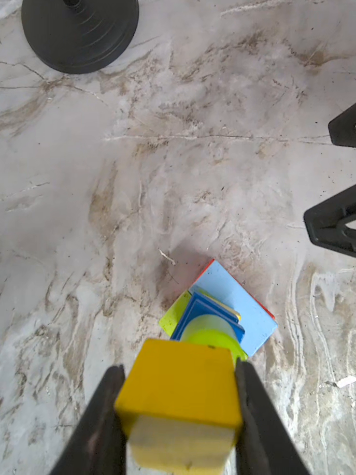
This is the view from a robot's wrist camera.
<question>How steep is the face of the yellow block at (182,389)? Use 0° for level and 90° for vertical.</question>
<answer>66 deg</answer>
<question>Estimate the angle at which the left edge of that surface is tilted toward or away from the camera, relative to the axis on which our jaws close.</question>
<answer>5 deg toward</answer>
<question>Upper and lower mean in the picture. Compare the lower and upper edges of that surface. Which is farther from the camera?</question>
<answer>upper</answer>
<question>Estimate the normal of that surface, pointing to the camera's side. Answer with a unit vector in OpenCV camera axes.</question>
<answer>[0.08, -0.93, -0.37]</answer>
